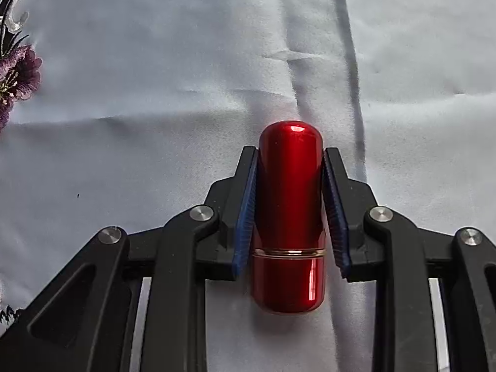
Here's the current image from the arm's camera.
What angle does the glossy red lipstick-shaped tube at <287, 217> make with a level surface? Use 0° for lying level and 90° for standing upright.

0 deg

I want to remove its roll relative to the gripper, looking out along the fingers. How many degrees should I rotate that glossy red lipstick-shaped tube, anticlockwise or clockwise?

turn it clockwise by 1 deg

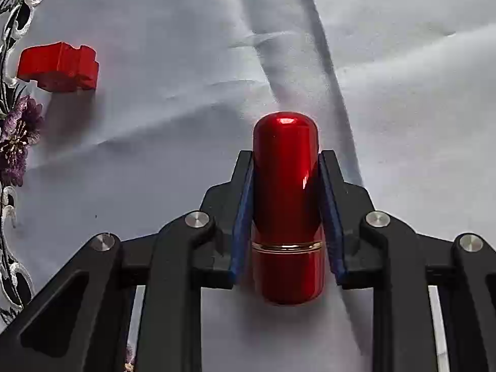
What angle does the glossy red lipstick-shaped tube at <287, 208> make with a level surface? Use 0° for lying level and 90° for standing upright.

2 deg

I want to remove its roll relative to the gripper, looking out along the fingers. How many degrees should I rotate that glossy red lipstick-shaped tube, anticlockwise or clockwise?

turn it clockwise by 1 deg

